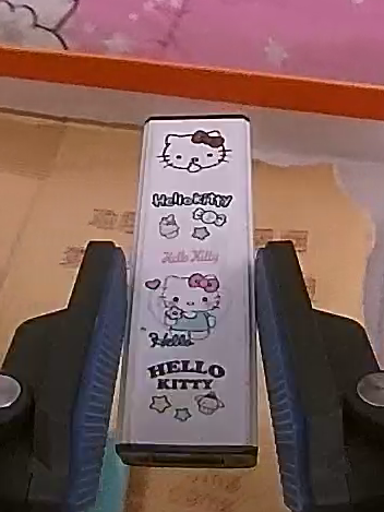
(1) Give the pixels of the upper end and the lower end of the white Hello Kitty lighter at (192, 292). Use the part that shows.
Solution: (203, 115) and (181, 468)
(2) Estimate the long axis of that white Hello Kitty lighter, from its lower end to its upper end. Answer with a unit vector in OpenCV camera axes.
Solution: (0.06, -0.90, 0.44)
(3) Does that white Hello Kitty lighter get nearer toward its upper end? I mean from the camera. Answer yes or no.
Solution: No
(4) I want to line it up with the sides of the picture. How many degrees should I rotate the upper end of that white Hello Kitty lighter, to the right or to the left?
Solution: Turn it 3° left
